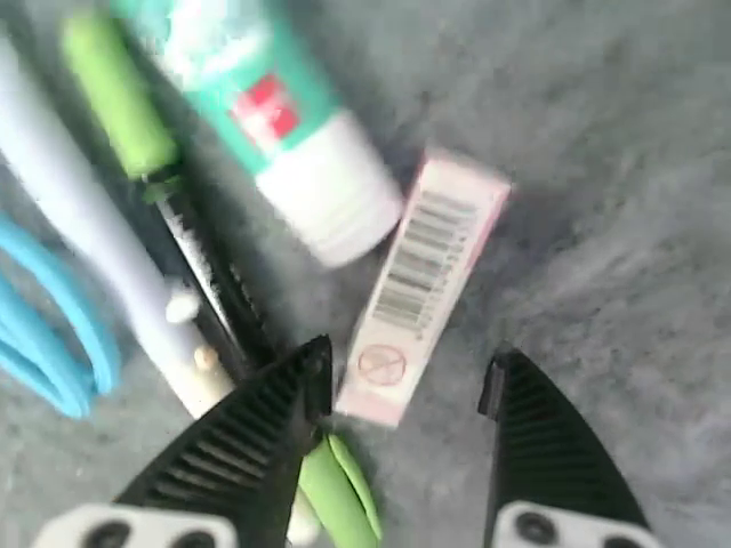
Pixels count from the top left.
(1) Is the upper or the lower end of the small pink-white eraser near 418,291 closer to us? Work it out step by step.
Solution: Ends: lower 365,424; upper 471,159
Axis, upper to lower (right, down, forward): x=-0.30, y=0.86, z=0.42
Result: upper
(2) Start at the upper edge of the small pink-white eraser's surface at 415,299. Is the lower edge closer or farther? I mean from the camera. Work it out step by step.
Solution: Normal (right, down, forward): x=-0.10, y=0.41, z=-0.91
Result: farther
